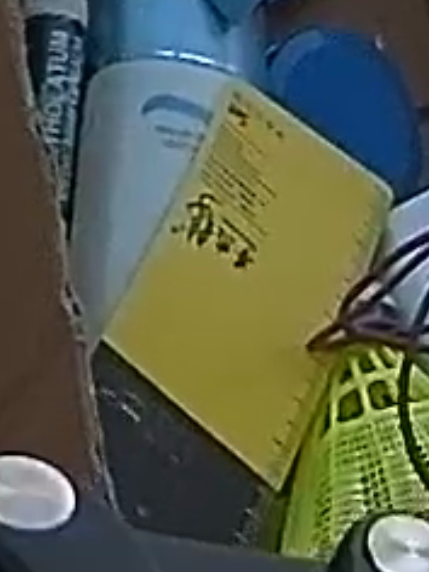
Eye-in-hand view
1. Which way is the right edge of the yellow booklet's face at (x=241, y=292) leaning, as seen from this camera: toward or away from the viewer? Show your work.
Normal (right, down, forward): [0.58, -0.33, -0.74]
Result: away
